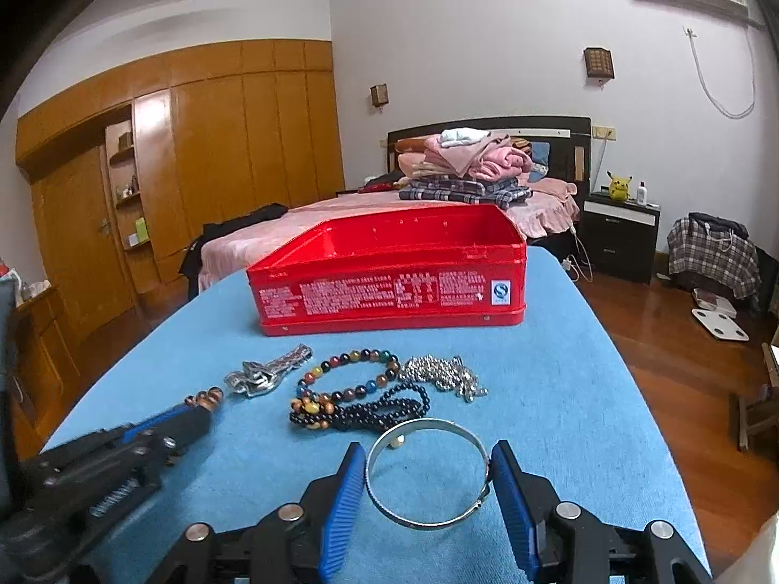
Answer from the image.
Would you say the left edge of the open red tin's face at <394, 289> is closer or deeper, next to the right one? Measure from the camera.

deeper

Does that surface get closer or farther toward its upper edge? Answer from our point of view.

closer

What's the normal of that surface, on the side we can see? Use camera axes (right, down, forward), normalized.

[-0.18, 0.37, -0.91]

